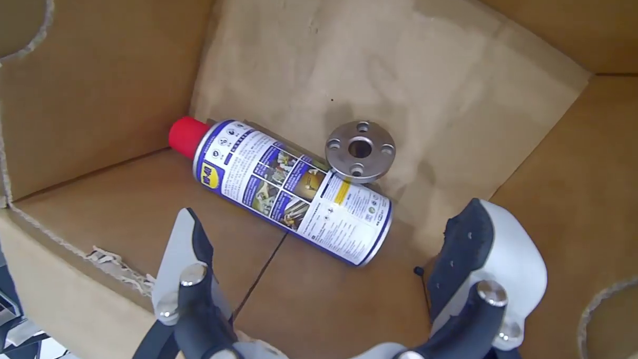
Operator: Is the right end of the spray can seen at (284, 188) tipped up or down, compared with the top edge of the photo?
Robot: Down.
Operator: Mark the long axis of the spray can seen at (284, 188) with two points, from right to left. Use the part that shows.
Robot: (382, 242) and (172, 126)
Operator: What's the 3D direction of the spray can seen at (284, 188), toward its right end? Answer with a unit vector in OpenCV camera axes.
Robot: [0.87, 0.48, -0.06]
